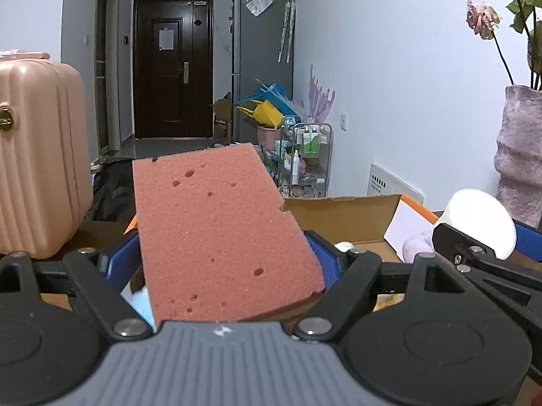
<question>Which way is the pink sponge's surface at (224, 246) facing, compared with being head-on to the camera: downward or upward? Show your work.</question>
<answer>Normal (right, down, forward): (0.11, -0.64, -0.76)
Result: Up</answer>
